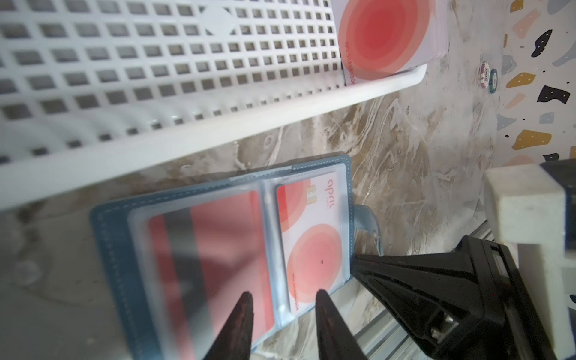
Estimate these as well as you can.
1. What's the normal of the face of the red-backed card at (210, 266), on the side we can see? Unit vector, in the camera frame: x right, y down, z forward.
(0.55, 0.05, -0.83)
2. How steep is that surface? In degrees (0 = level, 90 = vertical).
2 deg
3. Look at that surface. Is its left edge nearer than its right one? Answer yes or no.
yes
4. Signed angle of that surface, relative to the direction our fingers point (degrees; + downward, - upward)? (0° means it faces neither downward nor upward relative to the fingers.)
-21
